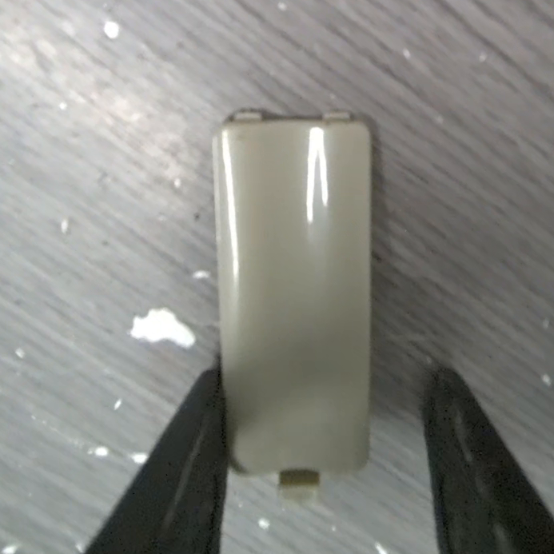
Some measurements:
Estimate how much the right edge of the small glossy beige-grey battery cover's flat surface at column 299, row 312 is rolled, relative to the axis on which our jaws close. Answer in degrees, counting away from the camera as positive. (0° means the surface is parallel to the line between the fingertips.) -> 0
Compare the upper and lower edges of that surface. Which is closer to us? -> Upper.
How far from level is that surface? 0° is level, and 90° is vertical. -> 7°.
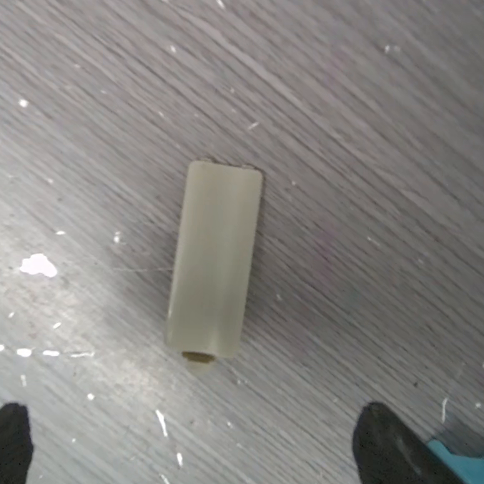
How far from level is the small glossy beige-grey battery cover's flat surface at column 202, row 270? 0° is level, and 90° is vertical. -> 12°.
